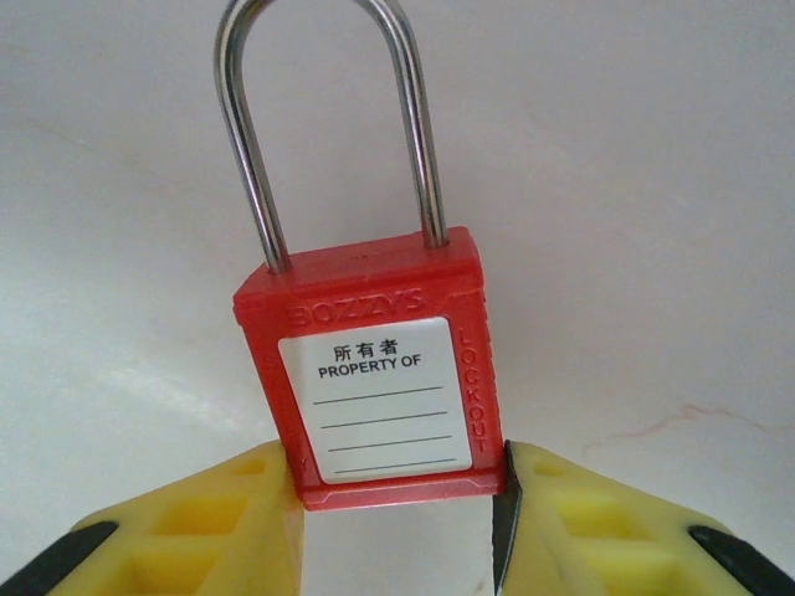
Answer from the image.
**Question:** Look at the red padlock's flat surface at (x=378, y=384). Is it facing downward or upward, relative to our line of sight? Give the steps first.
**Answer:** Normal (right, down, forward): [-0.03, 0.37, -0.93]
Result: down

